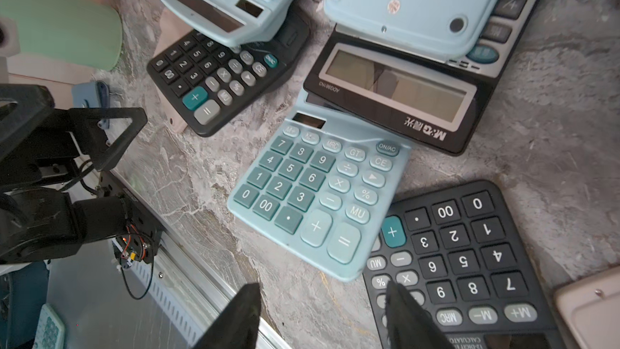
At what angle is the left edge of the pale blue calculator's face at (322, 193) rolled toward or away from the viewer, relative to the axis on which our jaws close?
away from the viewer by 9°

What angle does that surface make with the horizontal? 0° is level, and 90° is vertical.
41°

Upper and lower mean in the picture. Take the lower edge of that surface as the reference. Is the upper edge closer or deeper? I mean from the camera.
deeper

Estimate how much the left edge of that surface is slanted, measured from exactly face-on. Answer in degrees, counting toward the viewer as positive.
-11

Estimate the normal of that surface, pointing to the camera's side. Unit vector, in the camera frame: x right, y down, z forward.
[-0.21, -0.54, -0.81]

